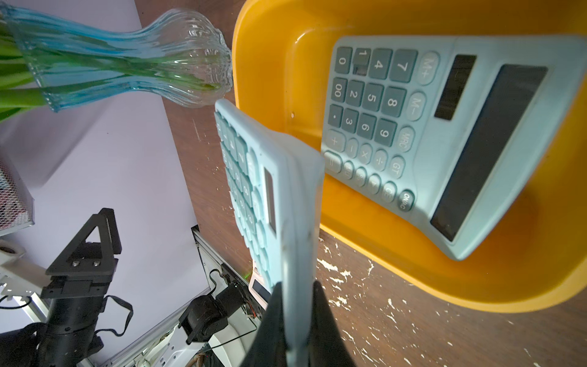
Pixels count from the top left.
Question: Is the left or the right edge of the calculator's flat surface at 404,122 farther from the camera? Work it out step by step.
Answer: Normal (right, down, forward): (-0.78, 0.29, -0.56)
Result: left

